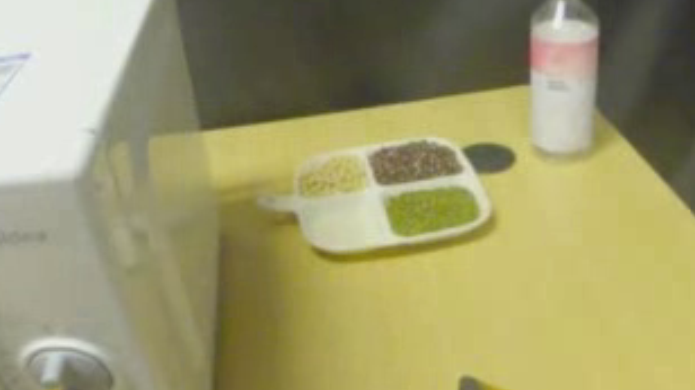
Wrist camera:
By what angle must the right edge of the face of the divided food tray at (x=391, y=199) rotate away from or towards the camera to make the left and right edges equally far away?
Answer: turn it away from the camera by 9°
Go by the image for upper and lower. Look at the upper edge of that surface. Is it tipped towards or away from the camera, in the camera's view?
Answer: away from the camera
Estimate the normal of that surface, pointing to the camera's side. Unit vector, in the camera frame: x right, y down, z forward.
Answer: [-0.14, -0.78, -0.61]
